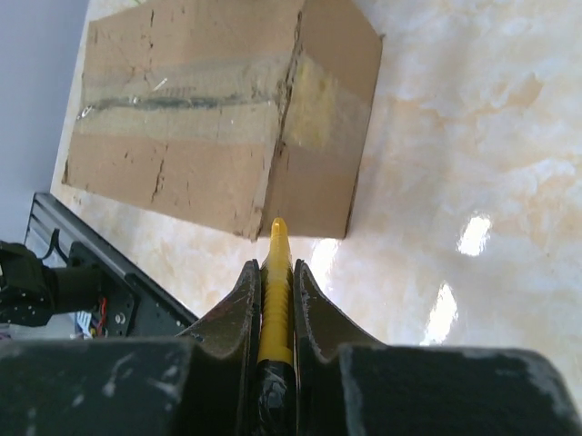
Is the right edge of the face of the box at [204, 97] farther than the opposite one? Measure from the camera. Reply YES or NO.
NO
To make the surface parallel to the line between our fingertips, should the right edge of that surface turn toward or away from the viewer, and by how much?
Turn it away from the viewer by 36°.
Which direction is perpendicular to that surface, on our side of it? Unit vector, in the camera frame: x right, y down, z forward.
x=-0.58, y=-0.06, z=-0.81
